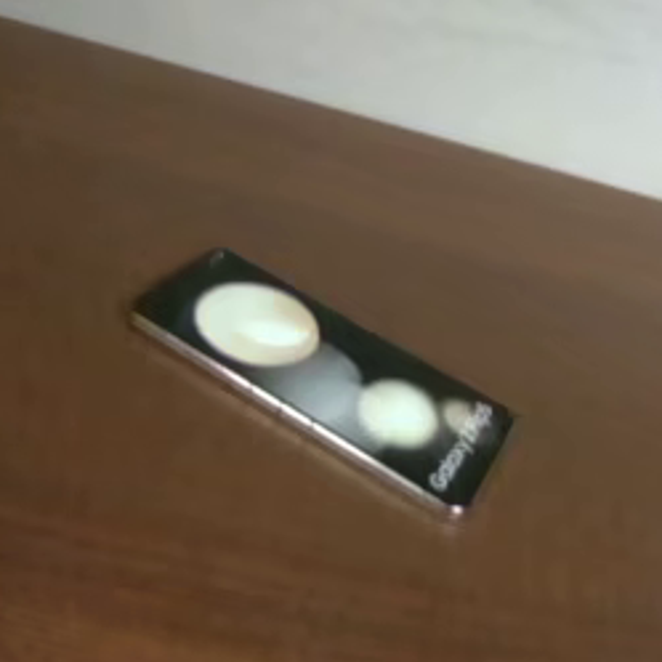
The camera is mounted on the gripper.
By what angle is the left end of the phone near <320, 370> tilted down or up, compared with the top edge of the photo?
up by 32°
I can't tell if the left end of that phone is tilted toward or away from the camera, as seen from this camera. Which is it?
away
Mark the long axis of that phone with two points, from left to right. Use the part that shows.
<158, 268> and <487, 476>
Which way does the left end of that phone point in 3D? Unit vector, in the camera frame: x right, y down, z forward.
(-0.82, -0.50, 0.29)
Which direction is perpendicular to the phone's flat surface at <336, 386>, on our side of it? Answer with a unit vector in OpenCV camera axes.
(0.24, -0.75, -0.62)
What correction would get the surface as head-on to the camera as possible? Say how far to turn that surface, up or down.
turn it down by 47°
